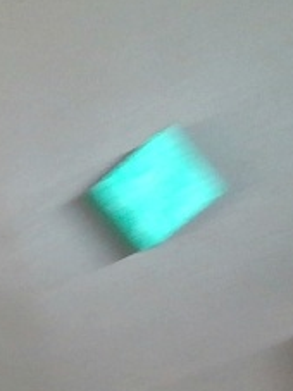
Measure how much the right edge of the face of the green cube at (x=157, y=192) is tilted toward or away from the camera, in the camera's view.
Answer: Away from the camera by 9°.
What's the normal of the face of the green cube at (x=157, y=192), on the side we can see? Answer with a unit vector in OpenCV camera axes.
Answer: x=0.14, y=-0.09, z=-0.99
